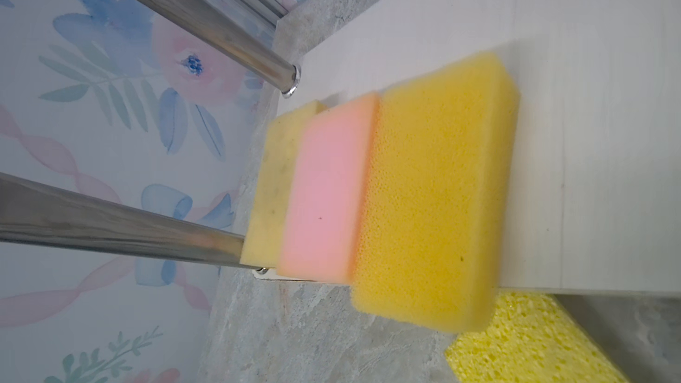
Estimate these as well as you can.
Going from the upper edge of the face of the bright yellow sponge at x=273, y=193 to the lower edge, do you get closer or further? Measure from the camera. closer
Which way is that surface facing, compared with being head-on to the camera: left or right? left
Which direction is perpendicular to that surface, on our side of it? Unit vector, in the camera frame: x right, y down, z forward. x=-0.76, y=-0.31, z=-0.56
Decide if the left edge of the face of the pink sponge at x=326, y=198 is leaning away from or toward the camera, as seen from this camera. away from the camera
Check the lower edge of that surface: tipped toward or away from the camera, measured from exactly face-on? toward the camera
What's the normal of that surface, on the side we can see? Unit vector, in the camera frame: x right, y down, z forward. x=-0.77, y=-0.30, z=-0.57
